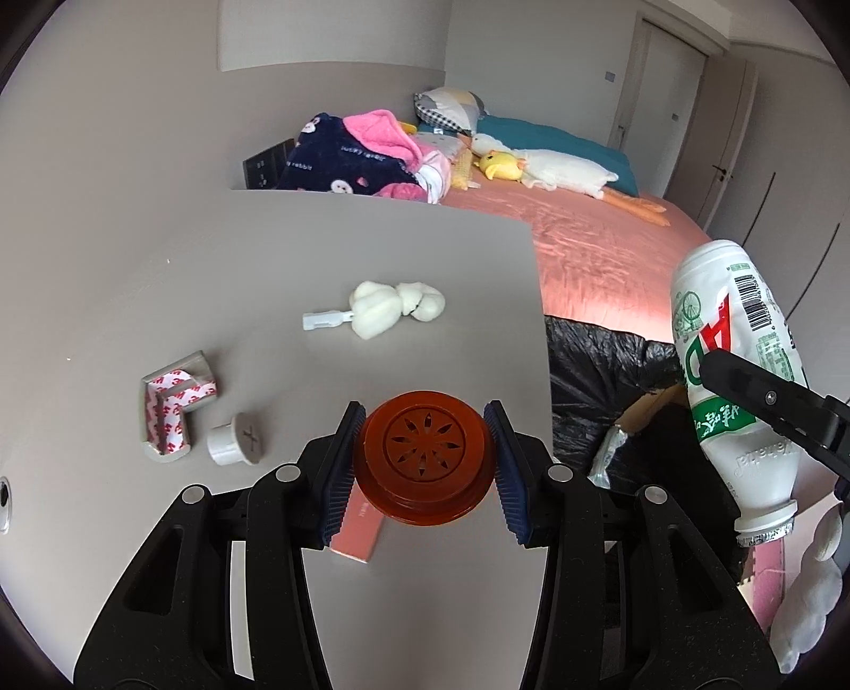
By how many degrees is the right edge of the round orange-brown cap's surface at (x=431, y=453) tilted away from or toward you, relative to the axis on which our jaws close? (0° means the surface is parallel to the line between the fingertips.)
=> 1 deg toward me
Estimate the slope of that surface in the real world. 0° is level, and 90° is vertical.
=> 10 deg
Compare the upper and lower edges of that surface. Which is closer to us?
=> the lower edge
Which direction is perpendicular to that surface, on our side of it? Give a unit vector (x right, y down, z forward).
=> (-0.01, -0.56, -0.83)
